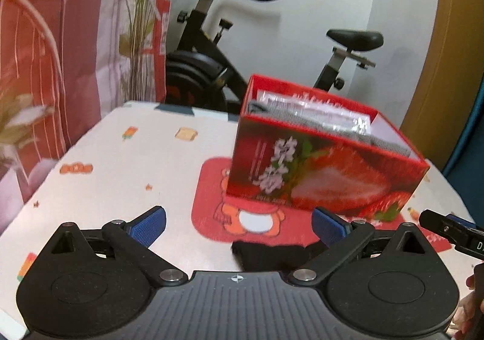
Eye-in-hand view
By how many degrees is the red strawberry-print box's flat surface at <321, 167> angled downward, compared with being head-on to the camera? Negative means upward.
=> 35
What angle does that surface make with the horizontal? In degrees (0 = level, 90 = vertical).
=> 89 degrees.
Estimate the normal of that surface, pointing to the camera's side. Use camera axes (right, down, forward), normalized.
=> x=-0.11, y=0.58, z=-0.81
